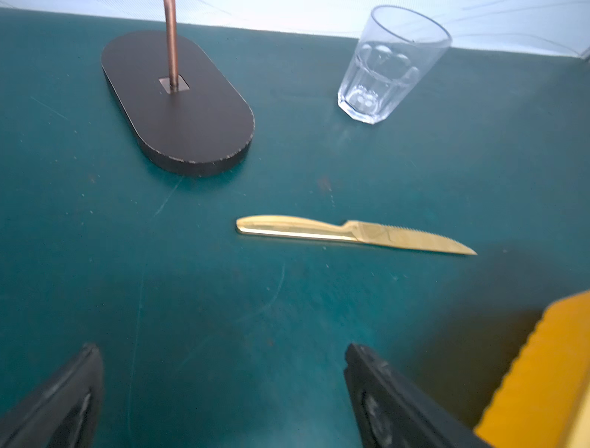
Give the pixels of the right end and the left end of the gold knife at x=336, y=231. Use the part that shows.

x=477, y=246 and x=236, y=220

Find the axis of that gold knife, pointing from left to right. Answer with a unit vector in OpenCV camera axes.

[0.93, 0.10, 0.36]

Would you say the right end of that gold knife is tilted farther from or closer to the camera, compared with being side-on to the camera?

Farther

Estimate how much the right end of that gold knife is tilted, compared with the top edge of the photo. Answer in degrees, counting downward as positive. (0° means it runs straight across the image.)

6

